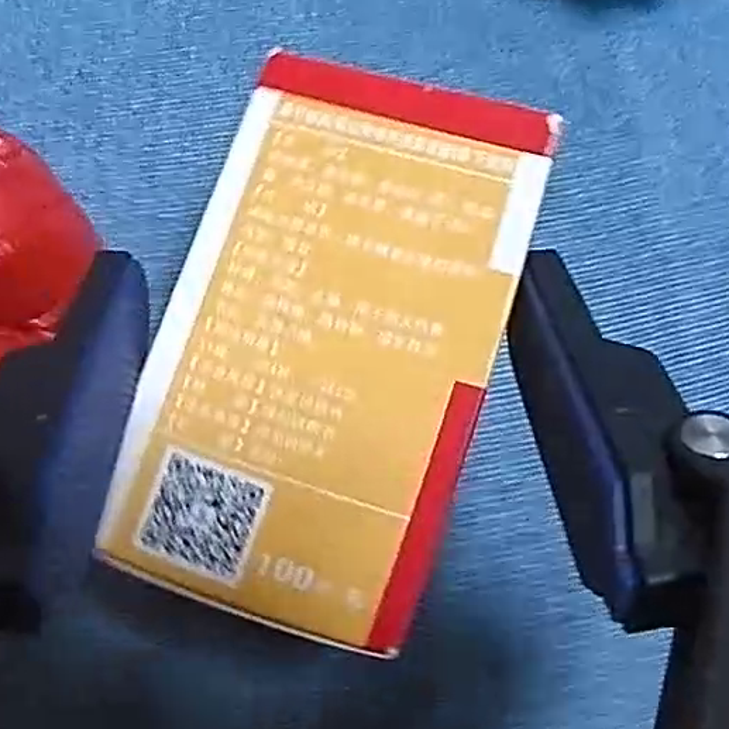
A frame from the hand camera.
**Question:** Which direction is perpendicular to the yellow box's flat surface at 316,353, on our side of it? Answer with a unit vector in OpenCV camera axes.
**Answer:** x=-0.07, y=-0.17, z=-0.98

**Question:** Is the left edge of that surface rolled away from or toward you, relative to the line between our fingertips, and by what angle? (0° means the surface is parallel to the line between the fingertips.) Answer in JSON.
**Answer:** {"direction": "away", "degrees": 8}

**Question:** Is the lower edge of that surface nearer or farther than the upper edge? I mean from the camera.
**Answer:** nearer

